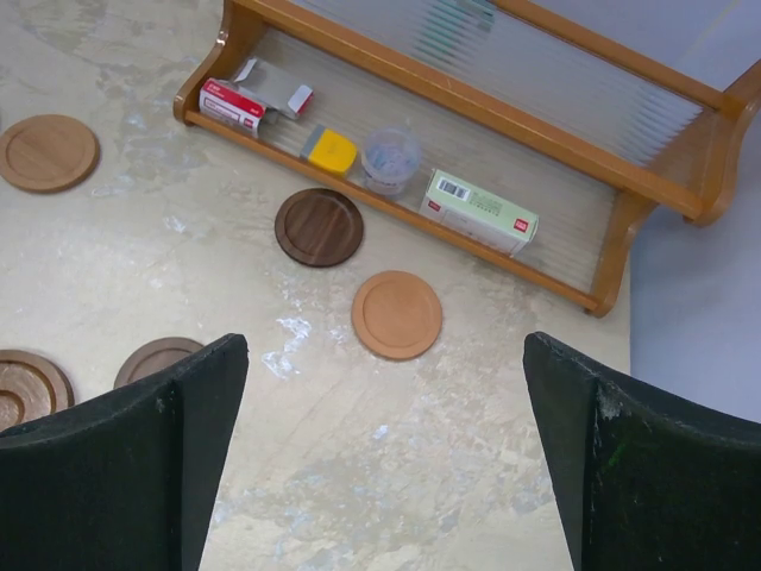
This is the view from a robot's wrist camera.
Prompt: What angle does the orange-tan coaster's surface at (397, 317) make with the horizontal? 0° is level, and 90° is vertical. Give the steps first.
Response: Normal (right, down, forward): x=0.14, y=-0.36, z=-0.92
Up: x=0.15, y=-0.35, z=-0.93
Result: 1°

